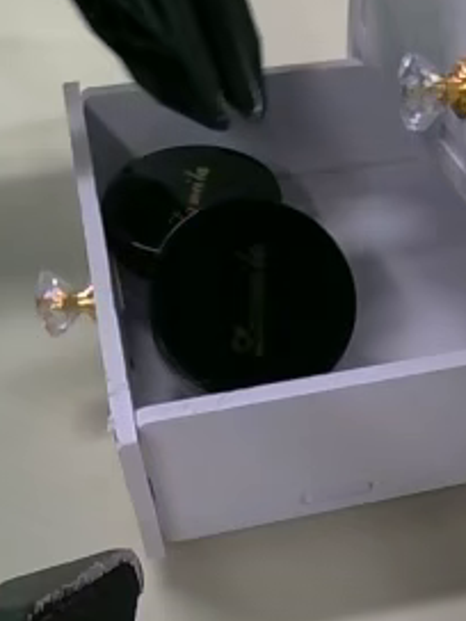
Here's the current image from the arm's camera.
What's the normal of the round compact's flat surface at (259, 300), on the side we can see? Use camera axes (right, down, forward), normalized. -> x=-0.04, y=-0.11, z=-0.99
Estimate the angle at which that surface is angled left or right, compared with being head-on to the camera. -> Left by 1°
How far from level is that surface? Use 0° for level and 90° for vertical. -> 43°
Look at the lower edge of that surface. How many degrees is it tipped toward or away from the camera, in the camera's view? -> Toward by 7°
